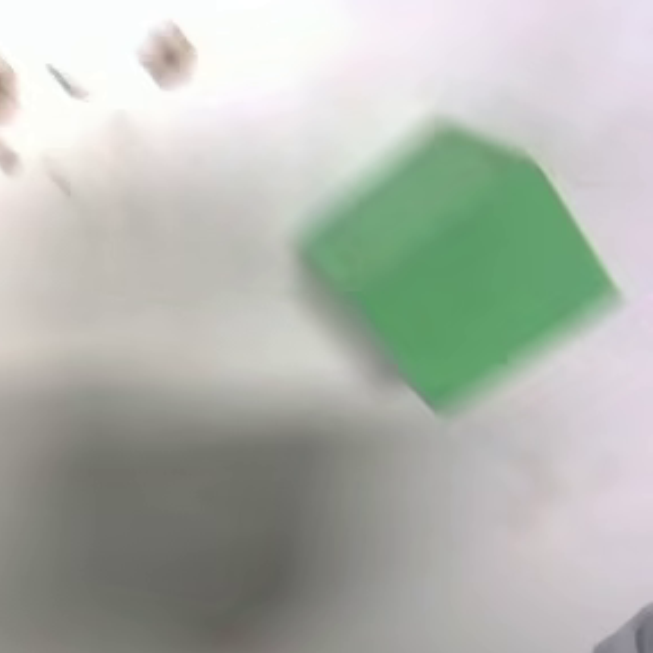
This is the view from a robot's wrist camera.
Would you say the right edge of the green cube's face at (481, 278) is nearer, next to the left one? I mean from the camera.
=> no
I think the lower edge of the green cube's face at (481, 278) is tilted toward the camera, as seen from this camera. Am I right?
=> no
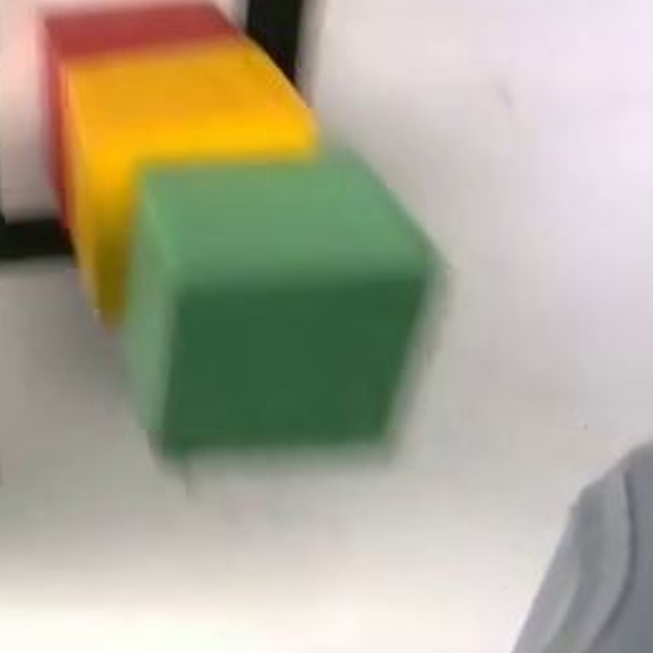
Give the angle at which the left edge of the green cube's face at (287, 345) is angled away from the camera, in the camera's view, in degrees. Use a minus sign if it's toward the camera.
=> -19
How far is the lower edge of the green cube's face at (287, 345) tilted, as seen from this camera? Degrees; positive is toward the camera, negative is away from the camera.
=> -38
